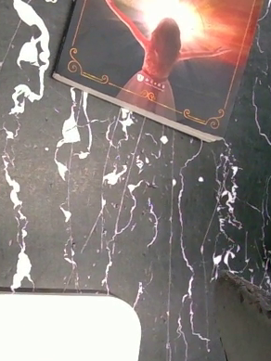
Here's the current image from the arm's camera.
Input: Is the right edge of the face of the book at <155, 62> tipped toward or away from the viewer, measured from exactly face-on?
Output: Away
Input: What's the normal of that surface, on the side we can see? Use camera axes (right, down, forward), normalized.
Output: x=0.37, y=-0.05, z=-0.93
